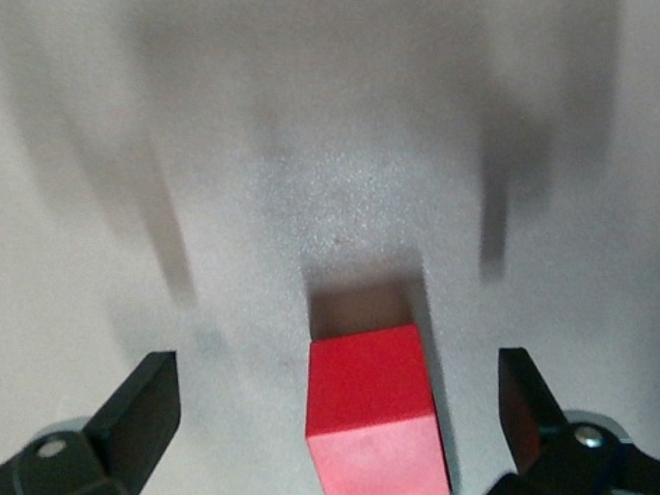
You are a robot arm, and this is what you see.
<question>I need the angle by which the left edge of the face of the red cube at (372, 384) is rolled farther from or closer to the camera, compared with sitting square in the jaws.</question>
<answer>9 degrees farther from the camera</answer>
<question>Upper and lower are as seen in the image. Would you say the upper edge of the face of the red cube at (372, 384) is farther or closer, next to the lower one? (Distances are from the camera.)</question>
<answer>Farther</answer>
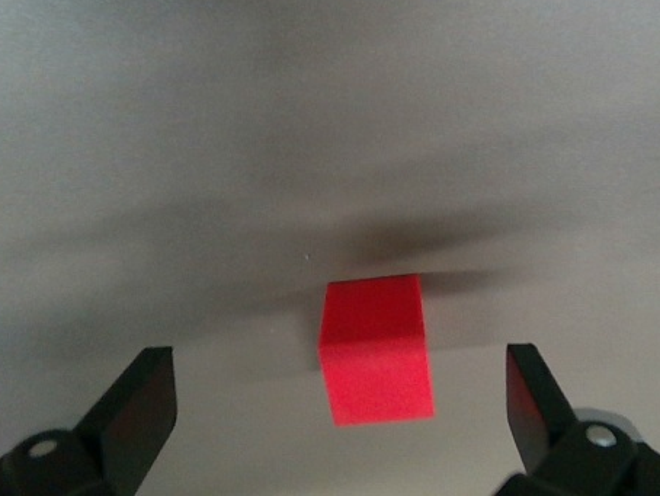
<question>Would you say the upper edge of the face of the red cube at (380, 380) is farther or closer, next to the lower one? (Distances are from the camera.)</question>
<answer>Closer</answer>
